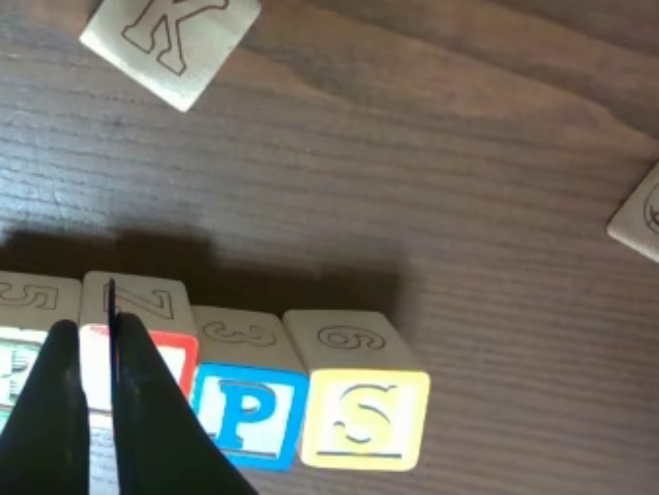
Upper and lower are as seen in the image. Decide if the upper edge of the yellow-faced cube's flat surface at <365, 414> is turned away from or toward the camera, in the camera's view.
Toward.
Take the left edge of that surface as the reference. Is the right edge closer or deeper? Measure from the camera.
Deeper.
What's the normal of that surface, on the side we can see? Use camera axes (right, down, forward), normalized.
x=0.31, y=0.38, z=-0.87
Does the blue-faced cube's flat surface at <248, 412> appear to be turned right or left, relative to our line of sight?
Right.
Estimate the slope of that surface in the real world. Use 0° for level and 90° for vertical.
1 degree.
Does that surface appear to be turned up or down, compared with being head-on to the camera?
Down.
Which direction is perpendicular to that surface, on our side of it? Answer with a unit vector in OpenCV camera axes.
x=0.28, y=0.39, z=-0.88
